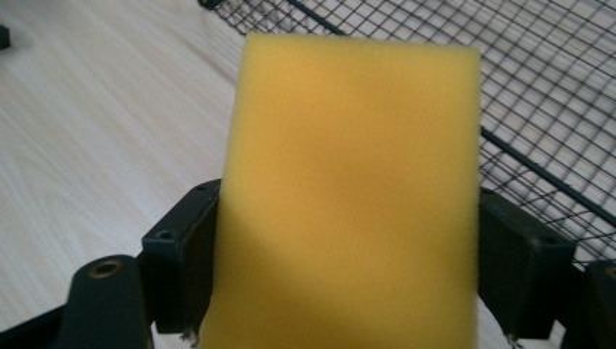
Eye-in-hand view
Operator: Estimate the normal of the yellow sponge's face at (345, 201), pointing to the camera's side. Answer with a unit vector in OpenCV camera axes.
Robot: (-0.04, -0.11, -0.99)
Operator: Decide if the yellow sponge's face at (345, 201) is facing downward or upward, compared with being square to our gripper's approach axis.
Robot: up
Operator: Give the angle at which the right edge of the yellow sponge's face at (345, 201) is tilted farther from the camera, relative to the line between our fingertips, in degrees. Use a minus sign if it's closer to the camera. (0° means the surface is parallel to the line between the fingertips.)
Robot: -3
